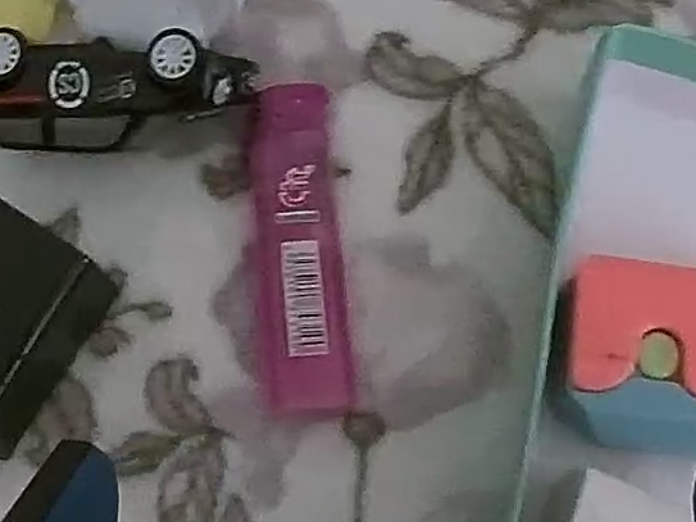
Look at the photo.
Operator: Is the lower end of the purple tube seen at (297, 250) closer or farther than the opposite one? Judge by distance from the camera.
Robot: closer
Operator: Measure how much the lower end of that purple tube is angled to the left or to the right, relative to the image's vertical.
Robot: 4 degrees right
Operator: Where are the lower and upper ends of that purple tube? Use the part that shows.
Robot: (311, 416) and (285, 84)
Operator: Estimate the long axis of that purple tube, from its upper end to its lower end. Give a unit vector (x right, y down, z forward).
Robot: x=0.09, y=0.95, z=-0.30
